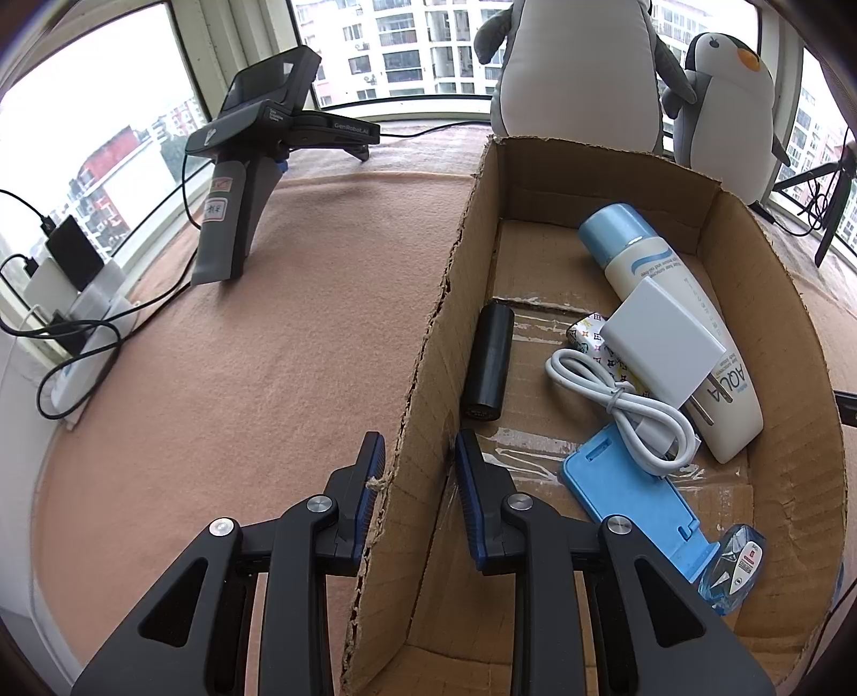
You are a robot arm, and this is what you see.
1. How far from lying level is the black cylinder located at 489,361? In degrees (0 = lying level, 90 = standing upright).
1 degree
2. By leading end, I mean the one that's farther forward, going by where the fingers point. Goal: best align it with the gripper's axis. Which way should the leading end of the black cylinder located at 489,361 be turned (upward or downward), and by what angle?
Turn it down by 45 degrees
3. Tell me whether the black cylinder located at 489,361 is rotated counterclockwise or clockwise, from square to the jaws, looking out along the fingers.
CW
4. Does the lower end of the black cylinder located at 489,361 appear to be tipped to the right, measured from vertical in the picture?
No
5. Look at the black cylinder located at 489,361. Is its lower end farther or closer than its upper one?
Closer
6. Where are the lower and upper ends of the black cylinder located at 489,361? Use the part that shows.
476,419 and 500,302
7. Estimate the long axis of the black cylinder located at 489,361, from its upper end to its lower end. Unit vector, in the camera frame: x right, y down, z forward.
[-0.26, 0.82, -0.51]
